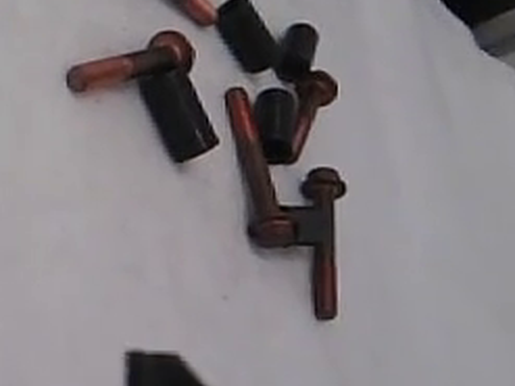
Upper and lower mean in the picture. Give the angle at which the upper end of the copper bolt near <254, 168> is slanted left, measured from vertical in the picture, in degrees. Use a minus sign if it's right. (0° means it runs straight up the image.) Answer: 15
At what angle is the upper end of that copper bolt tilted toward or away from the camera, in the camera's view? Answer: 31° away.
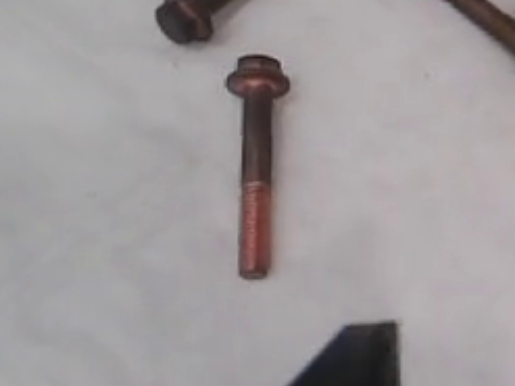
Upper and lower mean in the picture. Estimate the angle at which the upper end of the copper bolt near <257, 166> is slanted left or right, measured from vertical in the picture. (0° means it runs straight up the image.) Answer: 1° right.
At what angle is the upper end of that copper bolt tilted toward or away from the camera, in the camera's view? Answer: 25° away.
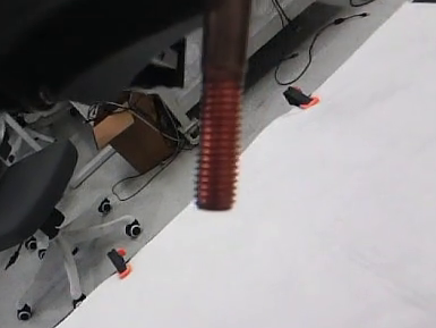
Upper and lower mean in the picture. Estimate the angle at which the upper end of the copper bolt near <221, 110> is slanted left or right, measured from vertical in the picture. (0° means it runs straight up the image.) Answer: 3° right.
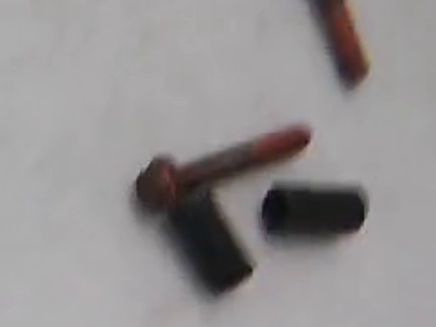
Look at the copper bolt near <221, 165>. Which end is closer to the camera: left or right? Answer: Left.
